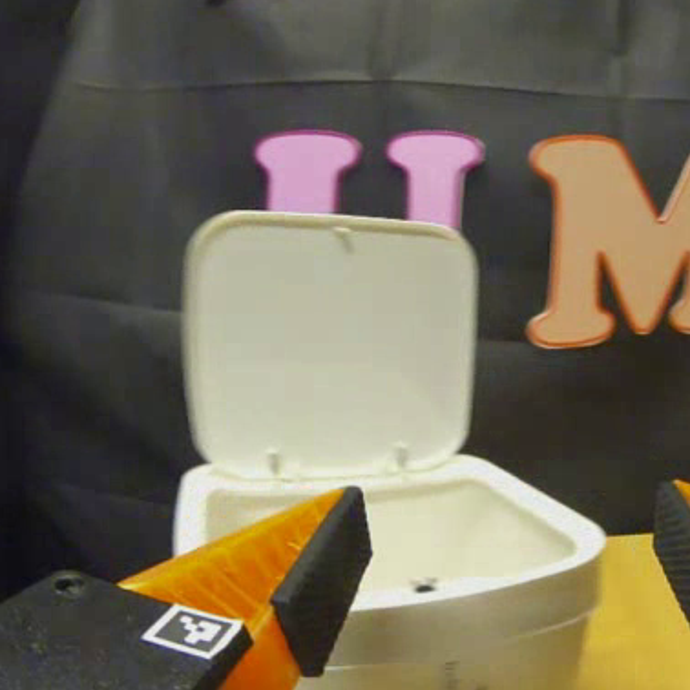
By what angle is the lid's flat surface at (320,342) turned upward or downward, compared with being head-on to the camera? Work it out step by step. Normal (right, down, forward): (0.21, 0.24, -0.95)
Result: Downward by 14°.
